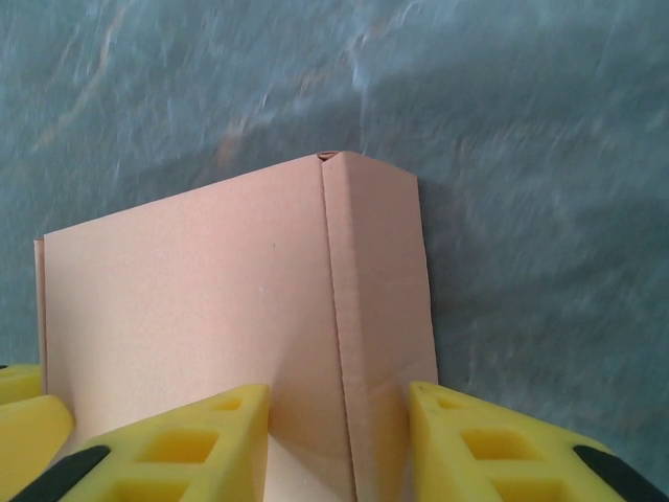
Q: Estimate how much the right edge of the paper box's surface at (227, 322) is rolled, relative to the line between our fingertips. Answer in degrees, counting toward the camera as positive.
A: 33
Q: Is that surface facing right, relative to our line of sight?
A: nope
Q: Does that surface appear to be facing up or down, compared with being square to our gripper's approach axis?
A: up
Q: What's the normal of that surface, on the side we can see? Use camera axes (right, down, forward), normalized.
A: (-0.55, 0.00, -0.84)
